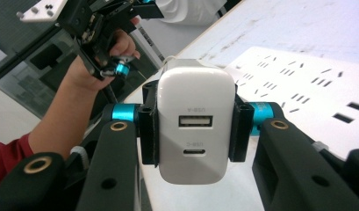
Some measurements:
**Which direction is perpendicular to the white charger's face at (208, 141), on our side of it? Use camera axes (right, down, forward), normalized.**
(0.02, 0.28, -0.96)

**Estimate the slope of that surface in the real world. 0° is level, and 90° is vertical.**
75°.

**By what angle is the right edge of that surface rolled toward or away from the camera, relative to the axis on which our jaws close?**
Toward by 1°.

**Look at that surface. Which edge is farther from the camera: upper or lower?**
Lower.

